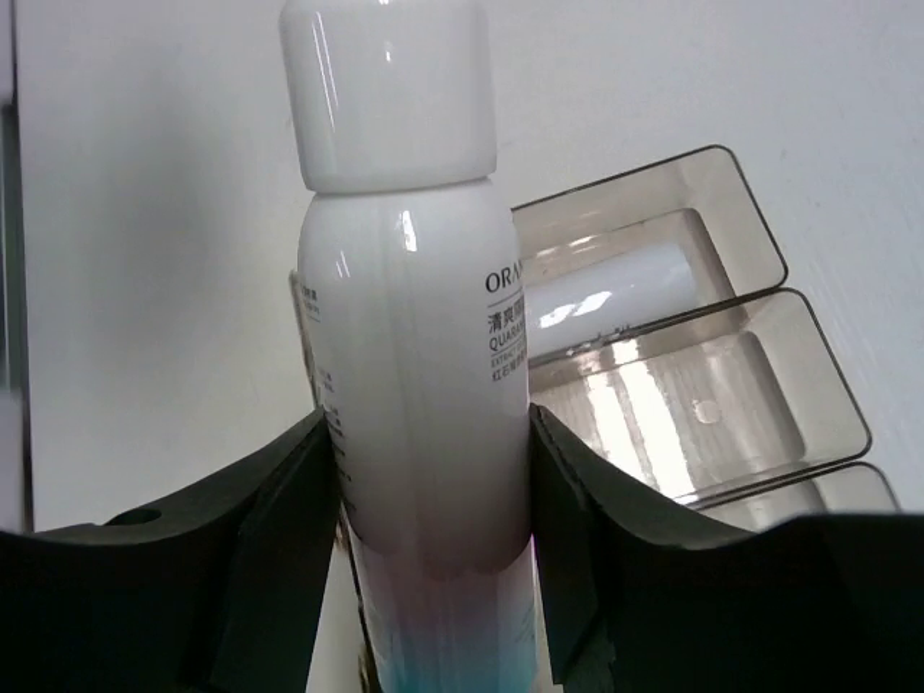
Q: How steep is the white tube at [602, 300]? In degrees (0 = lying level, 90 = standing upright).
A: 1°
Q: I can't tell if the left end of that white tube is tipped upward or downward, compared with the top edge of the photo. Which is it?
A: downward
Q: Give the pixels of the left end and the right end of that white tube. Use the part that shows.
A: [519, 328] and [691, 270]
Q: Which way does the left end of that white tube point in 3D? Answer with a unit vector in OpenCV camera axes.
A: x=-0.95, y=0.32, z=0.05
